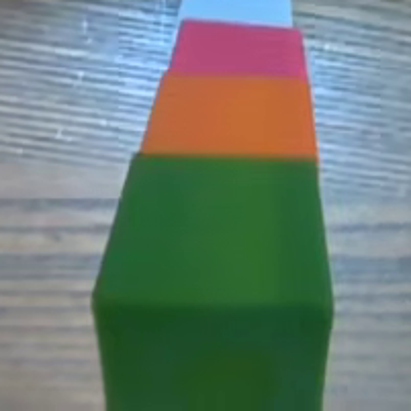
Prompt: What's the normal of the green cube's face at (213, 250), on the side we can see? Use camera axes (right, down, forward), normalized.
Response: x=0.01, y=-0.74, z=-0.67

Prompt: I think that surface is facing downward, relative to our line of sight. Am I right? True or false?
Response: False.

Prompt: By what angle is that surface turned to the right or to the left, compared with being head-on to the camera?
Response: 1 degree to the right.

